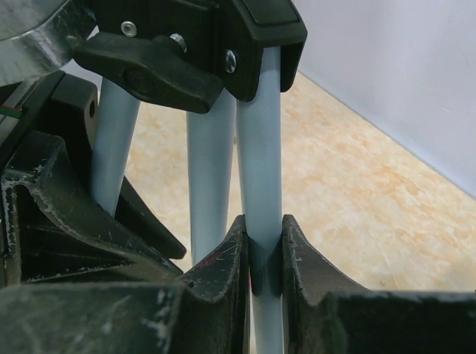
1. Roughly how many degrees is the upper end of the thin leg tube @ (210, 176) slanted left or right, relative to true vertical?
4 degrees right
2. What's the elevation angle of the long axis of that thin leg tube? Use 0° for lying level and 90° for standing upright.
72 degrees
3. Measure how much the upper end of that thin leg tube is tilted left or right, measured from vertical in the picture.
5 degrees right
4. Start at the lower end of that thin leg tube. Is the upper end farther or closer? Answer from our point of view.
closer
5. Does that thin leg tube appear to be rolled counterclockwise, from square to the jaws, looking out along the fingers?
nope
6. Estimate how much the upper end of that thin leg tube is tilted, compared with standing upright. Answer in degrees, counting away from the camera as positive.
18
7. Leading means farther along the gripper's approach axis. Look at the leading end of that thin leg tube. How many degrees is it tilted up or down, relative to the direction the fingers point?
65 degrees up
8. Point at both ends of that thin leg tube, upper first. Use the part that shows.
(218, 89) and (203, 264)
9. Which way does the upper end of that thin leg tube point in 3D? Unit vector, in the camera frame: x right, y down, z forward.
(0.11, -0.90, -0.43)
